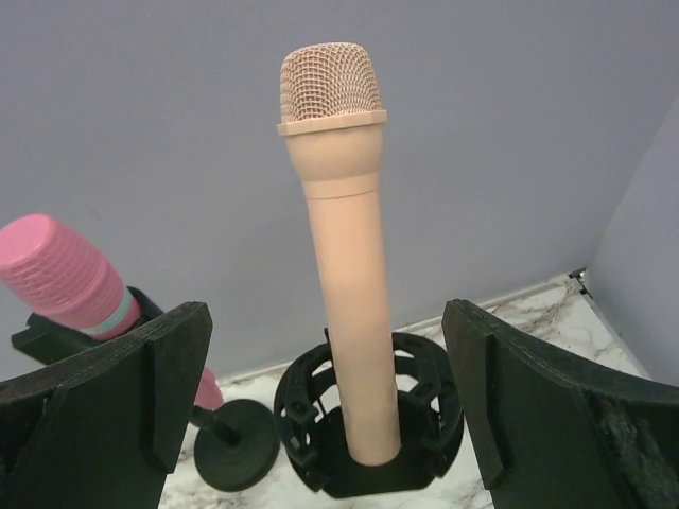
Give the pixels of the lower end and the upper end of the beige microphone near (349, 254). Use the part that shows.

(377, 465) and (322, 44)

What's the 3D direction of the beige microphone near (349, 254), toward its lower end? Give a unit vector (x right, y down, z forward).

(0.13, 0.94, 0.33)

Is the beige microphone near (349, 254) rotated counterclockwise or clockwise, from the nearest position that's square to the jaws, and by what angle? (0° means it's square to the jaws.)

CCW by 8 degrees.

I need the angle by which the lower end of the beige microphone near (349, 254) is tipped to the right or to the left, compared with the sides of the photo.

Right by 7 degrees.

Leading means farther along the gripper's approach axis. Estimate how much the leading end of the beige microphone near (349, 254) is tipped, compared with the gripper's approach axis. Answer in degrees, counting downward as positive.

-60

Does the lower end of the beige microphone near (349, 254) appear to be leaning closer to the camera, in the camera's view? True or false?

False.

